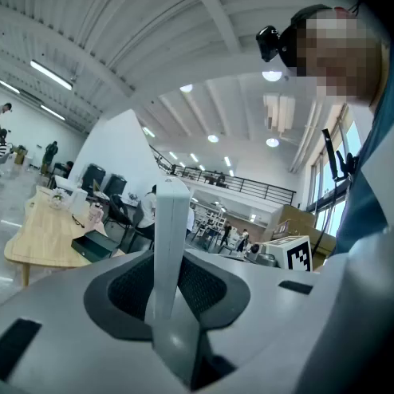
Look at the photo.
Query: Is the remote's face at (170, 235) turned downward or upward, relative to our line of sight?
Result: Down.
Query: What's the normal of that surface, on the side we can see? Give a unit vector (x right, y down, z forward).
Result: [0.28, 0.28, -0.92]
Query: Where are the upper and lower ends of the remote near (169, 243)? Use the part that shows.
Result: (175, 176) and (159, 317)
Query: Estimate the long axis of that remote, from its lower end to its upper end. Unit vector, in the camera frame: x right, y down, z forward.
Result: [0.13, -0.96, -0.24]
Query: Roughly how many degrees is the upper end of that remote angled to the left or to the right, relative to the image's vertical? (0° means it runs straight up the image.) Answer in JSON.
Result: {"direction": "right", "degrees": 7}
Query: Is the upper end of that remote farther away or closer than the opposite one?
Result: Closer.
